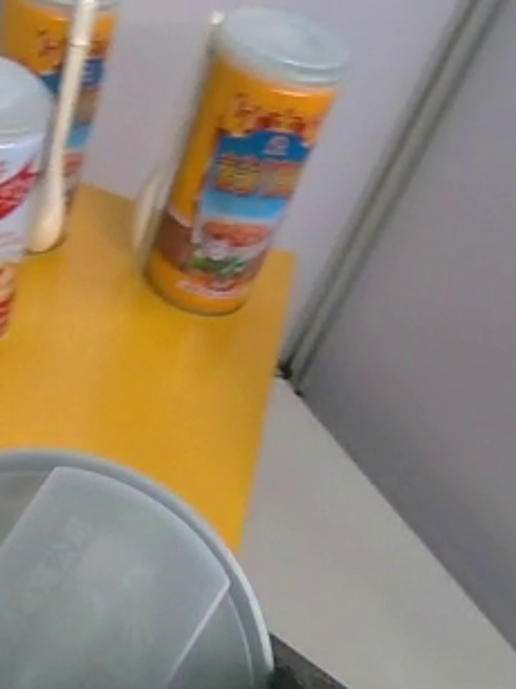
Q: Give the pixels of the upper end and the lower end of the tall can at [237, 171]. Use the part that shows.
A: [299, 15] and [183, 307]
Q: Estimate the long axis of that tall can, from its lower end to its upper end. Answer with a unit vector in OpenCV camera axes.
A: [0.36, -0.75, -0.55]
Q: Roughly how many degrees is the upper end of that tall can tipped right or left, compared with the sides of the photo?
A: Right by 22°
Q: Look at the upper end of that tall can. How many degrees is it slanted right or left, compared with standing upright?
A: Right by 2°
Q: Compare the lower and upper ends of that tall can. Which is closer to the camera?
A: Upper
